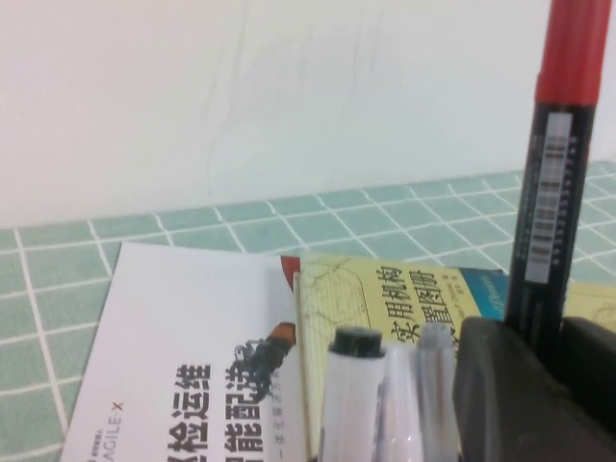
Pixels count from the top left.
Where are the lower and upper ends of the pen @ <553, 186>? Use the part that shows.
<529, 360> and <578, 0>

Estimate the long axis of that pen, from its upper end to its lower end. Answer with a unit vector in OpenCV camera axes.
x=-0.04, y=0.97, z=0.23

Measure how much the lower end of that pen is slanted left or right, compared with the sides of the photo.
8 degrees left

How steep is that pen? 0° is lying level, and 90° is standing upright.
69 degrees

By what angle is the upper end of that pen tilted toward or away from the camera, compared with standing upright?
15 degrees away from the camera

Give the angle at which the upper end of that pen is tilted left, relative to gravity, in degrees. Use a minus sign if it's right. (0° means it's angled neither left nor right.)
16

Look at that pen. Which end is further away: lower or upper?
the lower end

